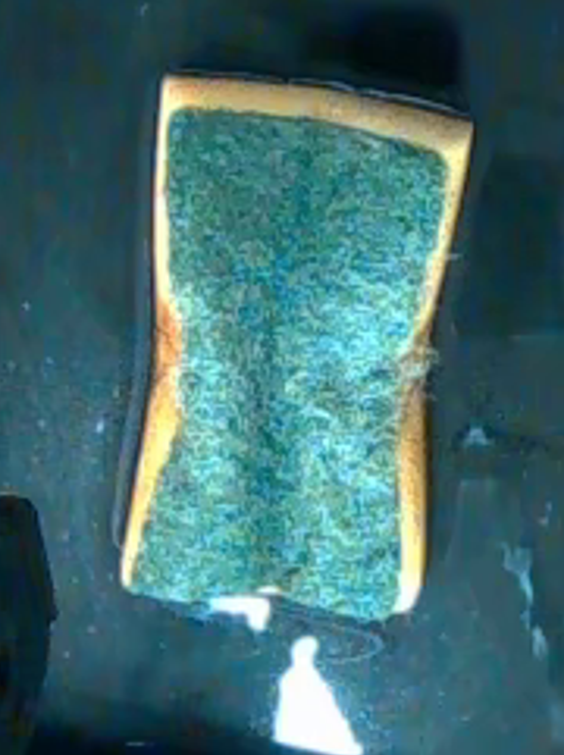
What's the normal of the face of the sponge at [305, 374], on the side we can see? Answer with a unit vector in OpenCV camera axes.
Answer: (-0.07, 0.36, -0.93)
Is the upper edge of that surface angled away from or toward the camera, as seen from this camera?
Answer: Toward
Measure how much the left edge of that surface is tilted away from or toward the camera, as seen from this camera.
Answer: 3° away
